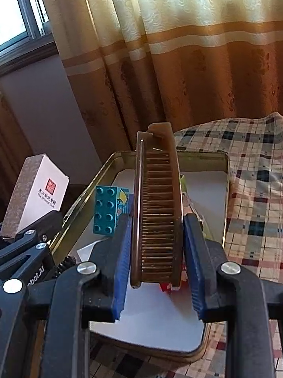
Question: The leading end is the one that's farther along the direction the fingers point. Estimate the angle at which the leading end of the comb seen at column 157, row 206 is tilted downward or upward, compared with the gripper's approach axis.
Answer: 42 deg up

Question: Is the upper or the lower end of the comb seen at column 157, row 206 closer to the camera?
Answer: Lower

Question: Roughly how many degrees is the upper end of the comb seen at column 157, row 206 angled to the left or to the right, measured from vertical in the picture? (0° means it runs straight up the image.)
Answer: 0 deg

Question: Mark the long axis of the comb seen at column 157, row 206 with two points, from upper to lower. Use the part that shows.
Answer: column 158, row 122 and column 157, row 288

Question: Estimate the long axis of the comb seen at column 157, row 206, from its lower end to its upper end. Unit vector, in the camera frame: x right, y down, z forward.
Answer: (0.04, -0.90, 0.44)

